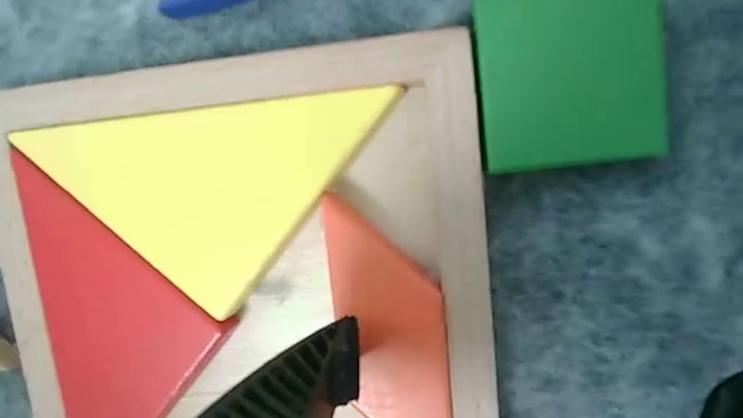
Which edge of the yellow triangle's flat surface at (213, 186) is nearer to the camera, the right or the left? The right edge
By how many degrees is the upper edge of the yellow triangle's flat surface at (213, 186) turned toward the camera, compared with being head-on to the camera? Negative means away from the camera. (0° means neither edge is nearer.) 4
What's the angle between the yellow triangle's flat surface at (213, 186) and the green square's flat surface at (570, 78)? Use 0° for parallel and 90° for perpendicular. 1°
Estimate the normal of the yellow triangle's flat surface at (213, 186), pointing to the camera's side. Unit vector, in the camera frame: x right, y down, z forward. [-0.21, 0.09, -0.97]
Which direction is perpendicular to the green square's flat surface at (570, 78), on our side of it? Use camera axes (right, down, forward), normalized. [-0.22, 0.08, -0.97]
